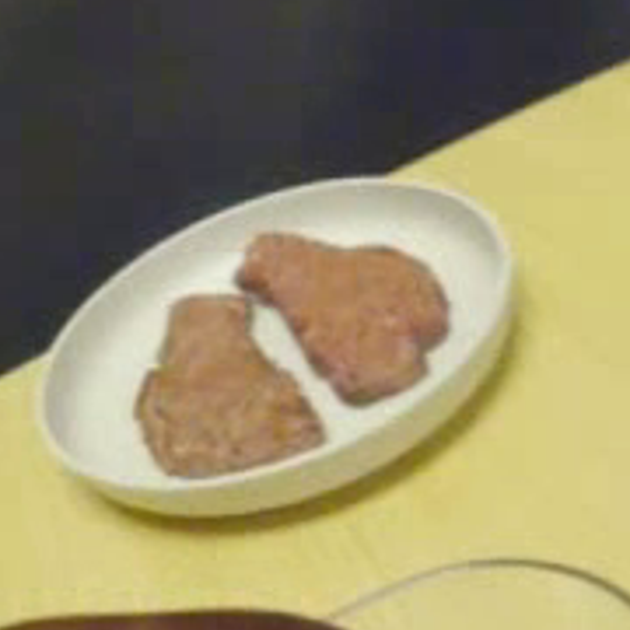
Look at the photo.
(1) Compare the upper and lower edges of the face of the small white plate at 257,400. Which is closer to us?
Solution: Lower.
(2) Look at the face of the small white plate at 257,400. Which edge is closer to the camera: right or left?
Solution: Right.
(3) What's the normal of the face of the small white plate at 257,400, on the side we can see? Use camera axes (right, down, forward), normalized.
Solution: x=-0.35, y=-0.77, z=-0.54
